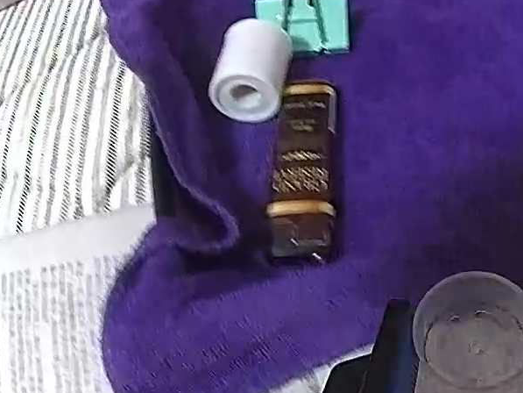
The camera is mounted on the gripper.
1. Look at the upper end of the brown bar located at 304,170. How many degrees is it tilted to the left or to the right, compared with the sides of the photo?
3° right.
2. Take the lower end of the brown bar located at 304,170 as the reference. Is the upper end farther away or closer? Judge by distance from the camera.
Farther away.
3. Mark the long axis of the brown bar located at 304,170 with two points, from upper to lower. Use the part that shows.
310,80 and 302,260
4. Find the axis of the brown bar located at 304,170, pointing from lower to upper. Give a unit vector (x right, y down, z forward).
[0.07, -0.83, 0.55]
